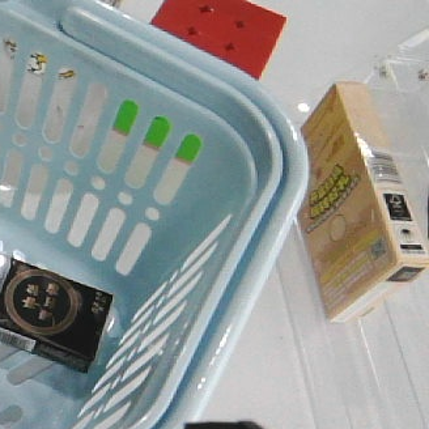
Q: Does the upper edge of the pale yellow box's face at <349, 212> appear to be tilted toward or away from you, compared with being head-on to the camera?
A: Away from me.
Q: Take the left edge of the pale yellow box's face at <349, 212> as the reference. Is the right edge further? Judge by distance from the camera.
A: No.
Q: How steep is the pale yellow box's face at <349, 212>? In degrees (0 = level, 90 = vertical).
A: 88°.
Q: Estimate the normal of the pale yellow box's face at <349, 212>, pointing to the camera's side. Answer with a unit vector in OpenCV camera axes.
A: [-0.91, -0.08, -0.41]
